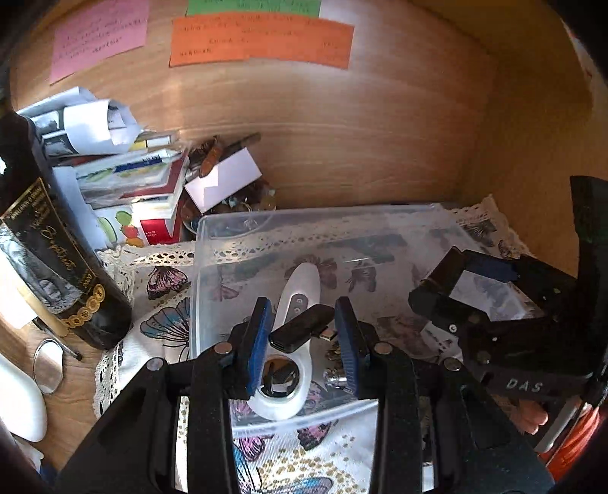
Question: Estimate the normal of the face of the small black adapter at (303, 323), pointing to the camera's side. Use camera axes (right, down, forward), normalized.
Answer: (-0.03, -0.83, -0.56)

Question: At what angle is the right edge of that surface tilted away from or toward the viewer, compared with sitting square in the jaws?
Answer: 2 degrees toward.

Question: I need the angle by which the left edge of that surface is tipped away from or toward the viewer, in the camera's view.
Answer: 2 degrees away.

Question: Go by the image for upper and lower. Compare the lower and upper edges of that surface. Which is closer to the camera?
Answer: Lower.

